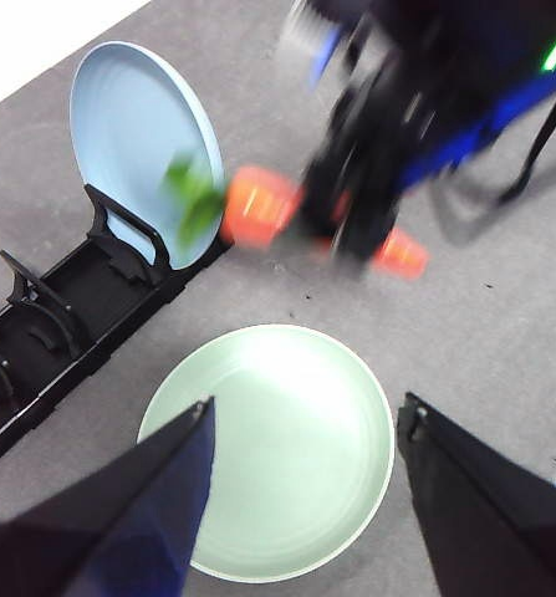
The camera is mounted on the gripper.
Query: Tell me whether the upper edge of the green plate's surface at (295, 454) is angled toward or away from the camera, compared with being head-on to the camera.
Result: away from the camera
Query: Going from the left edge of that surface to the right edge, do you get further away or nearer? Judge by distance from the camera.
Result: nearer
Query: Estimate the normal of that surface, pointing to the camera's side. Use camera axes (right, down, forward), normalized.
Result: (-0.17, -0.54, -0.82)
